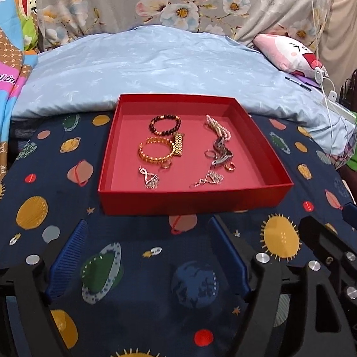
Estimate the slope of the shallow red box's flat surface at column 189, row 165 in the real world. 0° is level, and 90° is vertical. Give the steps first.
Normal (right, down, forward): (0.12, -0.65, -0.75)
Up: (0.11, -0.66, -0.75)
Result: 1 degree
